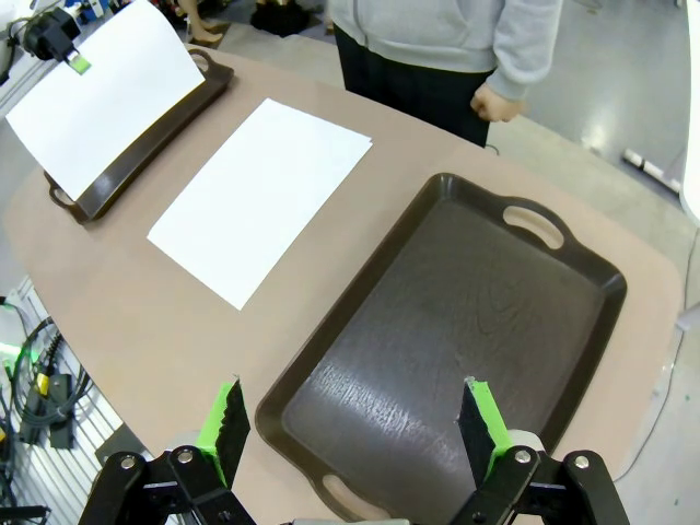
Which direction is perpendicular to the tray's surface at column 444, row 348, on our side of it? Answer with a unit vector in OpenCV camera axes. (-0.13, -0.41, -0.90)
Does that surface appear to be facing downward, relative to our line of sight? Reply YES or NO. NO
